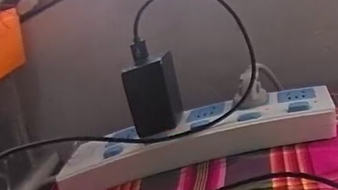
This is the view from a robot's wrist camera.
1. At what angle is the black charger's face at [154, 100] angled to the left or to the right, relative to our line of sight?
11 degrees left
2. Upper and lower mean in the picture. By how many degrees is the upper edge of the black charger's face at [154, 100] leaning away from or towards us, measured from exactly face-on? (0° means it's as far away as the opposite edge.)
16 degrees towards
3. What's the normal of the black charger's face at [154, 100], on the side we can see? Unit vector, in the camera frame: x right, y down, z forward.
(-0.16, 0.26, -0.95)
